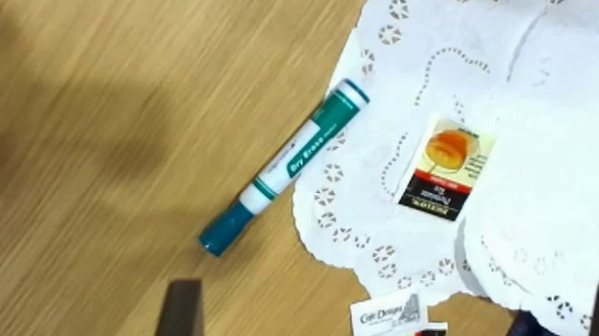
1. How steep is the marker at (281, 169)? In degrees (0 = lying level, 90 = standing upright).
2°
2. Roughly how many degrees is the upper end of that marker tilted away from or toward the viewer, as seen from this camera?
5° toward
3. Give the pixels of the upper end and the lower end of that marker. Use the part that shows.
(358, 87) and (206, 250)
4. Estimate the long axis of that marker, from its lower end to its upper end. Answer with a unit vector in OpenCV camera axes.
[0.68, -0.73, -0.07]
